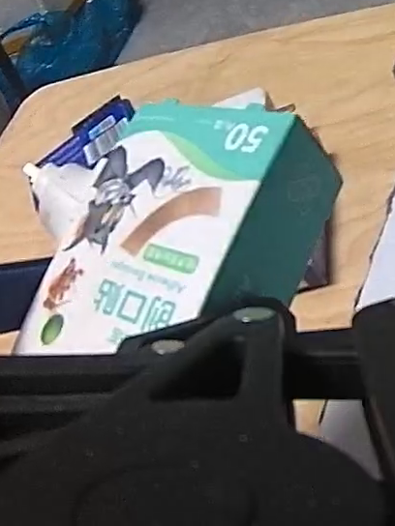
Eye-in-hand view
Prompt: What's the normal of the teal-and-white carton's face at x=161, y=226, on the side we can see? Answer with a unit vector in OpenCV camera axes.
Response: [-0.58, -0.48, -0.66]

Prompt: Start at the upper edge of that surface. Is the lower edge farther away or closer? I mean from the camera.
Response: closer

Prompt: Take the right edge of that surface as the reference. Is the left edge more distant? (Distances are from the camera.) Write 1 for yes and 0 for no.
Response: 1

